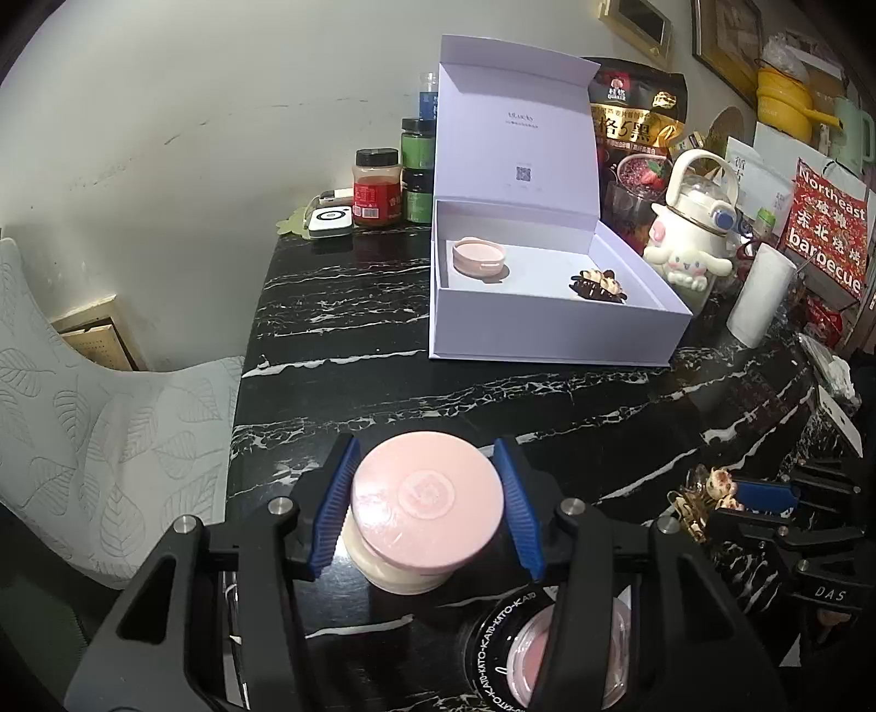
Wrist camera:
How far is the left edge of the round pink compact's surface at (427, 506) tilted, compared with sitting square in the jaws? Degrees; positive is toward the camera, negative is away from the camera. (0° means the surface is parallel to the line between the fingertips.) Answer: 3
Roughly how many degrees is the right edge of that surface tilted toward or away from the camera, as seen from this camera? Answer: Away from the camera by 4 degrees.
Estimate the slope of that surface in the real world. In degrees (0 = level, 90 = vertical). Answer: 2 degrees.
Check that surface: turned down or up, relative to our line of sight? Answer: Up.
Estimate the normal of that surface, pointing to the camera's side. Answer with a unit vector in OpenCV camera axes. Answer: x=0.08, y=-0.71, z=-0.69
